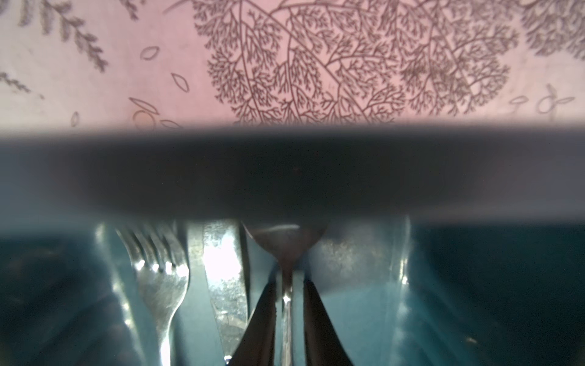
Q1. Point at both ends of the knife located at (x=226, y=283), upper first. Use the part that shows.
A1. (x=218, y=220) and (x=235, y=359)

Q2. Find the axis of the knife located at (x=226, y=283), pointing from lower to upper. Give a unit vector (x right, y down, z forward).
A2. [-0.02, -0.96, -0.28]

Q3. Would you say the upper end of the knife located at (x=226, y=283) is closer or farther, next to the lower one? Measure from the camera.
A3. Closer

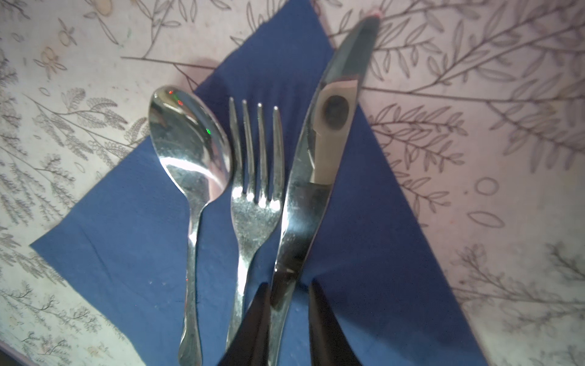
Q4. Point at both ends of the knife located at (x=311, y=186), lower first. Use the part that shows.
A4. (x=261, y=362) and (x=360, y=10)

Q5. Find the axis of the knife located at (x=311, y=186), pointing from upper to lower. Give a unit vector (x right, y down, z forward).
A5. [-0.24, 0.91, 0.34]

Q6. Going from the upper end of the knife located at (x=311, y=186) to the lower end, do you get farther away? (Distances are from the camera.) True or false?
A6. True

